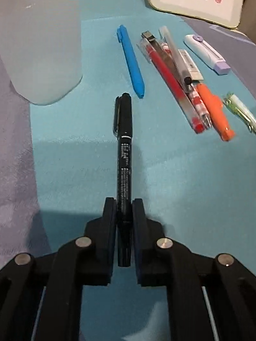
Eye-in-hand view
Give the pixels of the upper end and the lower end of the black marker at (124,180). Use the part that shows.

(123,92) and (125,266)

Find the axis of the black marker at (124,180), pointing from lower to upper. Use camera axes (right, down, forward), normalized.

x=-0.02, y=-0.92, z=0.40

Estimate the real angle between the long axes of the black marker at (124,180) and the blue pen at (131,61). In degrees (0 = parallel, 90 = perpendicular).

9°.

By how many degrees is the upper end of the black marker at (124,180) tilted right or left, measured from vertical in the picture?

1° left.

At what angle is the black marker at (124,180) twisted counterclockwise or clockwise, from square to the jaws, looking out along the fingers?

1° counterclockwise.

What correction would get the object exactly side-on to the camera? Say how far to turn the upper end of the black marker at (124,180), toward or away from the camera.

Turn it 25° toward the camera.

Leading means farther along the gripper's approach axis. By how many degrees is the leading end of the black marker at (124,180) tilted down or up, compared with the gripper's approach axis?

47° up.

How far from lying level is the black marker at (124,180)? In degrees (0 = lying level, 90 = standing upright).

1°.

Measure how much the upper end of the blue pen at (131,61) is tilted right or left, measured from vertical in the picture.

17° left.

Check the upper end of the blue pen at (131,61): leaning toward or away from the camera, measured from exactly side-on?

Away.

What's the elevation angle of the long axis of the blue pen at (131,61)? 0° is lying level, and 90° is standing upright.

1°.

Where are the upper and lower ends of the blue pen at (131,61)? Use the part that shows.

(120,25) and (142,98)

